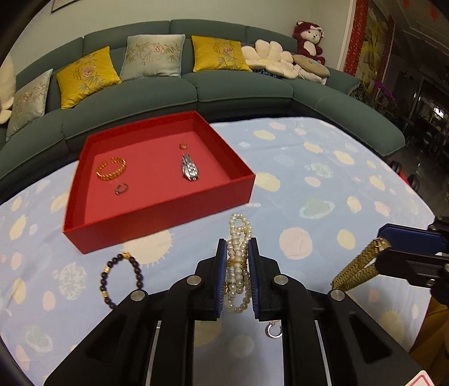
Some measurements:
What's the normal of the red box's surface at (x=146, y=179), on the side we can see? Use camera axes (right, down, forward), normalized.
(0.08, -0.70, -0.71)
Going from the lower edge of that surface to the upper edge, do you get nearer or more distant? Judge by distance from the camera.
More distant
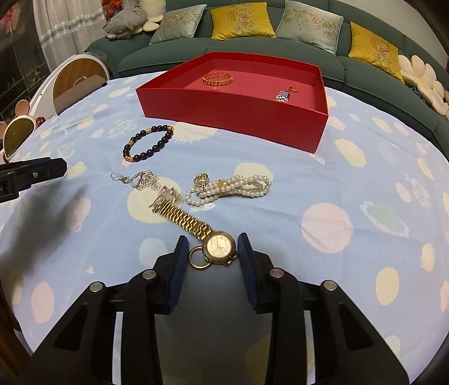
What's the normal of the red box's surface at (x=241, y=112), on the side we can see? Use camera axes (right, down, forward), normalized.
(-0.41, 0.76, -0.51)
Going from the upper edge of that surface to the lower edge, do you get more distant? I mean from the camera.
Yes
